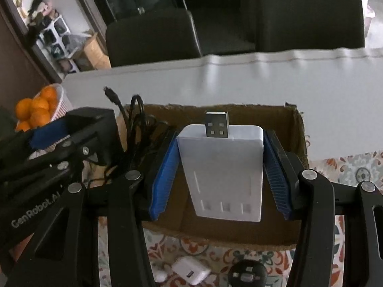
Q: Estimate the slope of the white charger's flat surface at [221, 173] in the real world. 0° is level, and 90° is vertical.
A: 55 degrees
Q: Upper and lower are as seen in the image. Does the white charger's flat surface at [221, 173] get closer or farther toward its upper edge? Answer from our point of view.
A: closer
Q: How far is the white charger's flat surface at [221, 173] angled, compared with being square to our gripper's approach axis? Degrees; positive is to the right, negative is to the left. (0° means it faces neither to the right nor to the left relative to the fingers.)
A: -11
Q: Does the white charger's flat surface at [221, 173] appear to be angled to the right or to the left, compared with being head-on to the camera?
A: left
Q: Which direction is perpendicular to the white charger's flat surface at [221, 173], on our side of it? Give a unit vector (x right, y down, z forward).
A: [-0.31, 0.46, -0.83]
